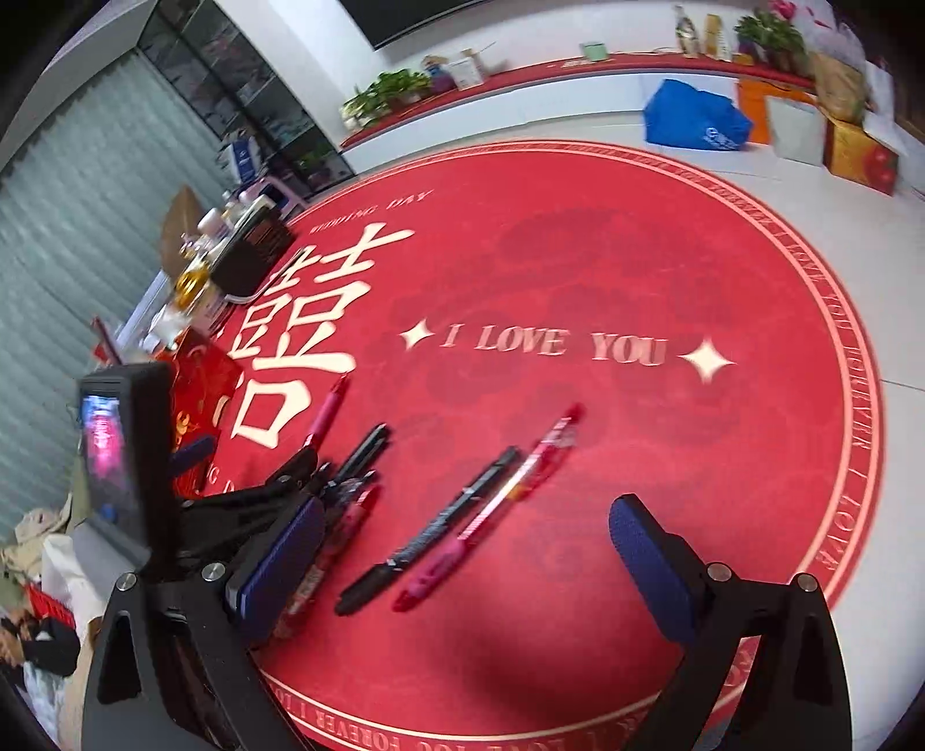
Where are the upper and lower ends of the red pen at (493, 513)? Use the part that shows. (585, 408) and (394, 611)
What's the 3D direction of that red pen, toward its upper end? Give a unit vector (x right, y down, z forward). x=0.68, y=-0.72, z=0.16
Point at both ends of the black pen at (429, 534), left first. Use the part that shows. (337, 613) and (518, 450)
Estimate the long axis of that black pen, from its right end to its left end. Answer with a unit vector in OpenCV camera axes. x=-0.72, y=0.69, z=-0.10
